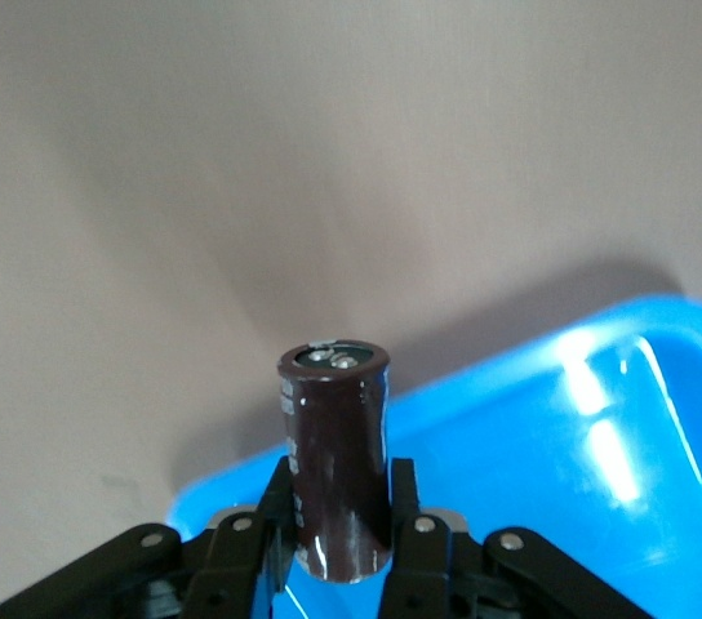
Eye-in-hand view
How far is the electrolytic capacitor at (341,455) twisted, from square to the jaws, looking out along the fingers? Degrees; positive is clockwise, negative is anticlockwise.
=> 0
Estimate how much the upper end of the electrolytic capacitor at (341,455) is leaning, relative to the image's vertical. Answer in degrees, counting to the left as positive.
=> 2
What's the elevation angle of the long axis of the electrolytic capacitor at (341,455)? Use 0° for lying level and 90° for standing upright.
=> 5°
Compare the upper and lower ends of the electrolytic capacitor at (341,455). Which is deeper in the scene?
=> The lower end
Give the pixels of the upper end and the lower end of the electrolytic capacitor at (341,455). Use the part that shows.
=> (337,340) and (344,583)
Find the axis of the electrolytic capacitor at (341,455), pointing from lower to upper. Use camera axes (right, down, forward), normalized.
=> (-0.02, -0.99, -0.16)
